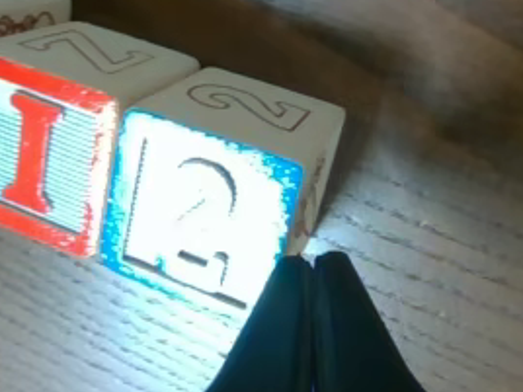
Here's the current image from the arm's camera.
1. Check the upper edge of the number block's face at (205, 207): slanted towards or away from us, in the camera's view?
towards
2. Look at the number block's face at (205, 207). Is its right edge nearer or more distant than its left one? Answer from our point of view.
nearer
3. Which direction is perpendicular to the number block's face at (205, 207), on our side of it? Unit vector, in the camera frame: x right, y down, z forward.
(-0.30, 0.34, -0.89)
